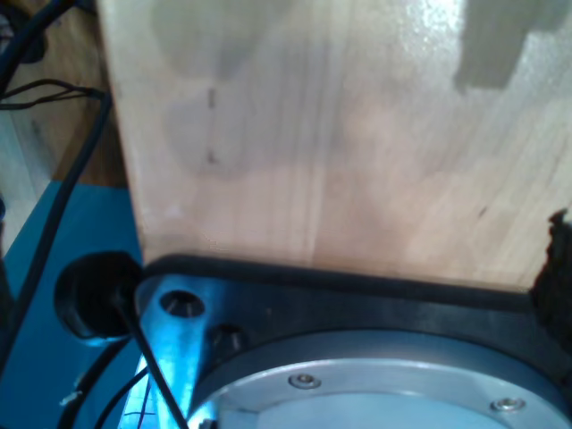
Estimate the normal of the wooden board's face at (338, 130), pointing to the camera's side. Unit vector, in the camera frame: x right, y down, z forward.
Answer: [-0.08, 0.68, -0.73]
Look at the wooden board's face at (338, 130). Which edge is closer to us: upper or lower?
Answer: the upper edge
